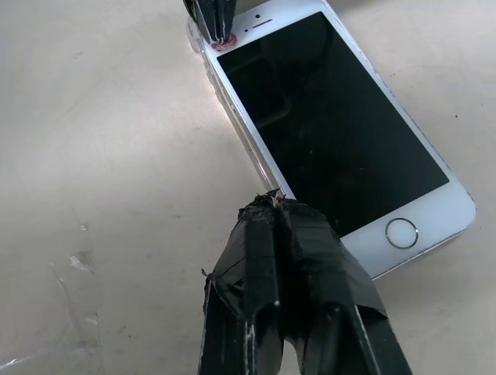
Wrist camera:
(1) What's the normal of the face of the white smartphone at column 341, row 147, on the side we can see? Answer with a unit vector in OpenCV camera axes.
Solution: (-0.05, -0.29, -0.96)
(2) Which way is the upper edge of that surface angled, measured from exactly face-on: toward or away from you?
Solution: away
